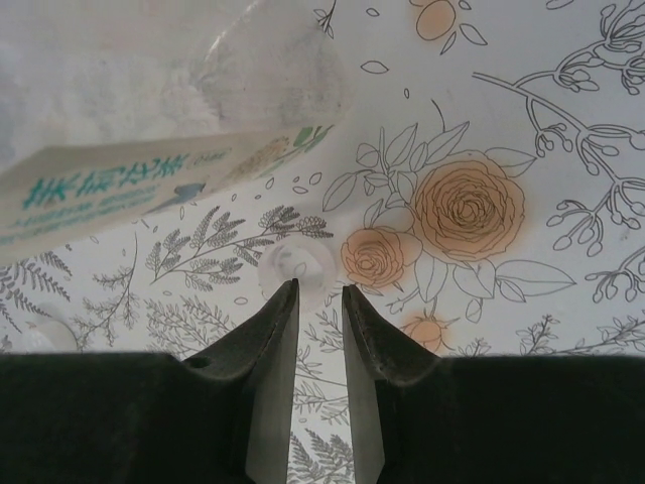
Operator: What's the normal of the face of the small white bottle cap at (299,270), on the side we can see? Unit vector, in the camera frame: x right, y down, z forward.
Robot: x=-0.37, y=0.30, z=-0.88
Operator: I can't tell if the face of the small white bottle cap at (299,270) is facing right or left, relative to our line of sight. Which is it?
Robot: left
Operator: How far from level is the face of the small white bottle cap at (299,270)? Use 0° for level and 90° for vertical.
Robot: 0°
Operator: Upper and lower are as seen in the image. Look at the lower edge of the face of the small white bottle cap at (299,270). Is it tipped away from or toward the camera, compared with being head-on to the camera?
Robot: away from the camera
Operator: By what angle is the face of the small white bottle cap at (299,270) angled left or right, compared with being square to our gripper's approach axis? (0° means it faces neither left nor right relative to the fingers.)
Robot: left by 25°
